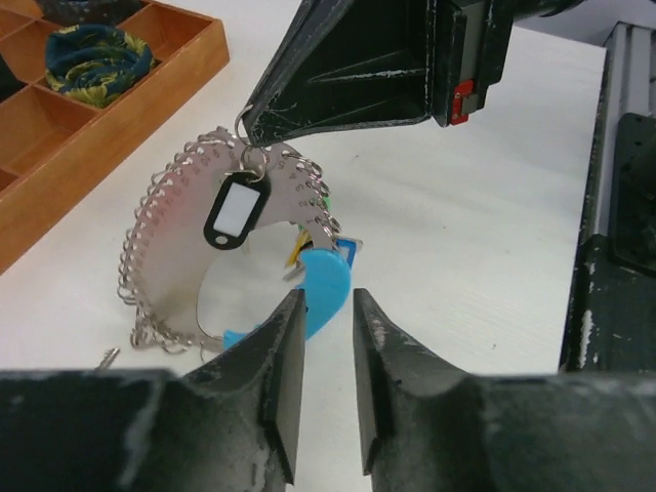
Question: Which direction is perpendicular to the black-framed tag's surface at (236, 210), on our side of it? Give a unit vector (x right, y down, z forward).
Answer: x=-0.08, y=0.42, z=-0.91

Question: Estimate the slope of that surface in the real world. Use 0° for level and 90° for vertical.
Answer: 58°

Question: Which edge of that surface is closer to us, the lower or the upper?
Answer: Upper

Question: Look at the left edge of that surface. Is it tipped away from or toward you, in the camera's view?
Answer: Away

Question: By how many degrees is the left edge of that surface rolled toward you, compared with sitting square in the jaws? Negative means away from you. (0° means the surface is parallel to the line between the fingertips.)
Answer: -4

